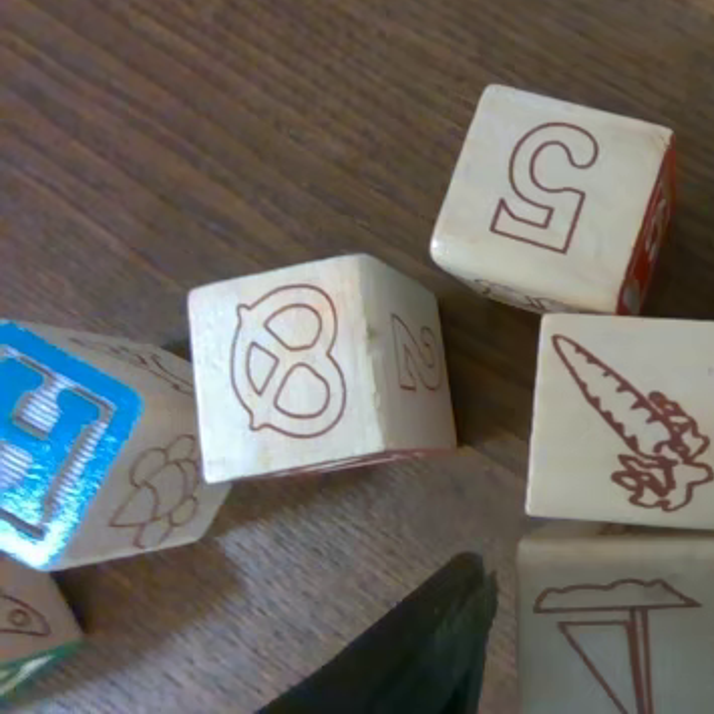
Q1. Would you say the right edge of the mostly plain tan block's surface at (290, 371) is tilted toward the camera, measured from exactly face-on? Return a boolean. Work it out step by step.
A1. Normal (right, down, forward): [-0.49, -0.07, -0.87]
Result: True

